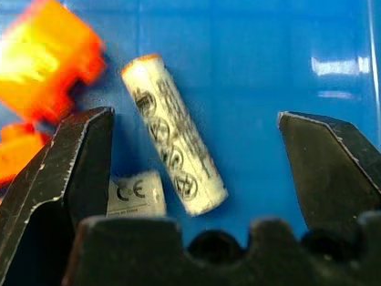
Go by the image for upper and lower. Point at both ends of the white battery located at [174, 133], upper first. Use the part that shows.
[138, 58] and [210, 209]
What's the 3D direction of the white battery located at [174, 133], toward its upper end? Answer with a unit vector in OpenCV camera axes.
(-0.43, -0.90, 0.02)
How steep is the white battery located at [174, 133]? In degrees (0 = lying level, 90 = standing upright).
1 degree
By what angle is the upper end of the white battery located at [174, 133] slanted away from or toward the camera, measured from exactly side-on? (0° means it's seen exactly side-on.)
4 degrees away
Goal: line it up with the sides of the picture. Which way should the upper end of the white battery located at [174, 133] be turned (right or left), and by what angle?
turn it 25 degrees right
